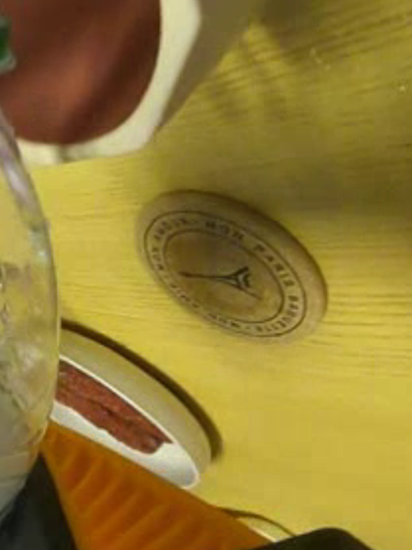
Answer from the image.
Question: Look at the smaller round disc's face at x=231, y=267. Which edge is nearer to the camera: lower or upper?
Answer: Upper.

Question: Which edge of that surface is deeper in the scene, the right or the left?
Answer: Left.

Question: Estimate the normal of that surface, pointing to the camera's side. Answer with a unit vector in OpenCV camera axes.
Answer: [-0.52, 0.68, -0.52]

